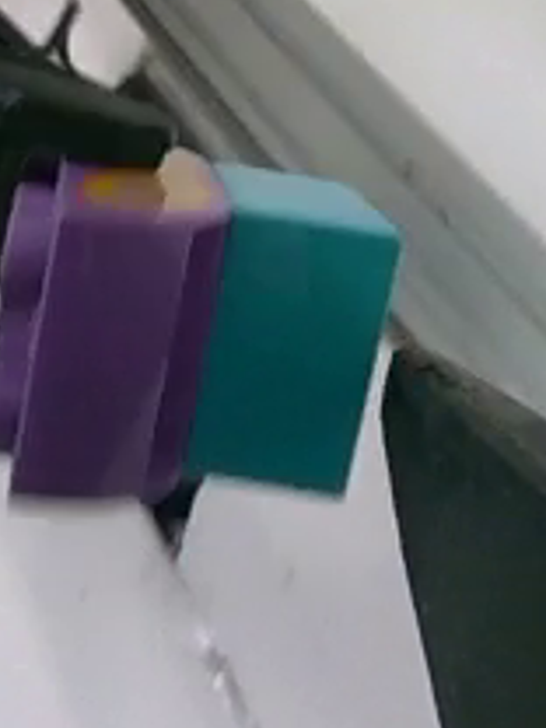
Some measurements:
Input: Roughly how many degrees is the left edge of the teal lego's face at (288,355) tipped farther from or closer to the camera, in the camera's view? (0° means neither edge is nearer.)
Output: closer by 13 degrees
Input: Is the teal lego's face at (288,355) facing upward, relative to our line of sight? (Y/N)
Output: N
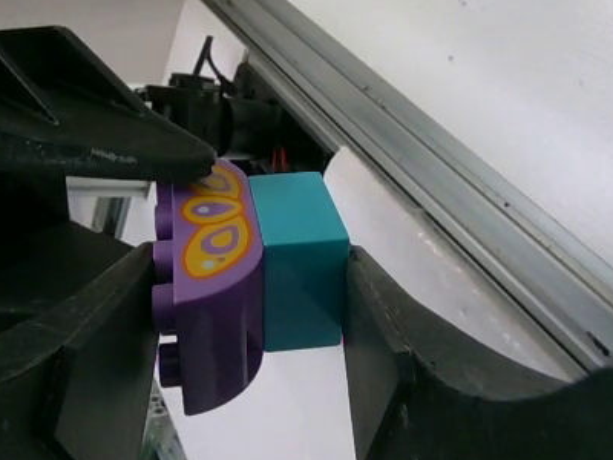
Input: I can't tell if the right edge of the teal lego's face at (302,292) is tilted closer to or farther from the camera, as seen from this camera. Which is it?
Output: farther
